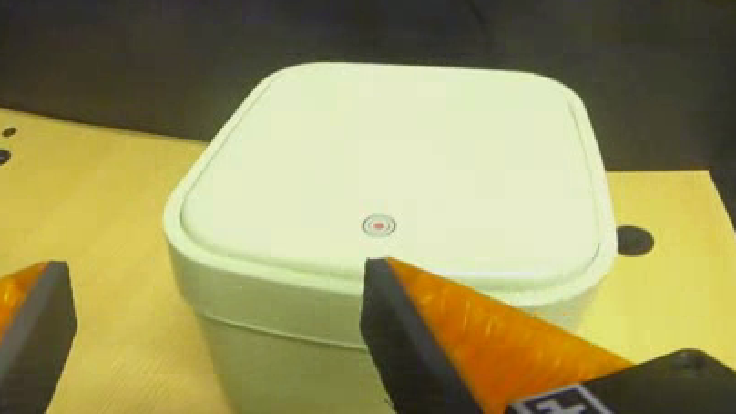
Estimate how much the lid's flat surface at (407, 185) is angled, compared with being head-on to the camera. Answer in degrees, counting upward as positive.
50

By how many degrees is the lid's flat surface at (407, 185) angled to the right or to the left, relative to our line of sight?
to the right by 2 degrees

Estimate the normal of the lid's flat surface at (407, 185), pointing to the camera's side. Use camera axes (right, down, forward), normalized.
[0.00, -0.74, -0.67]

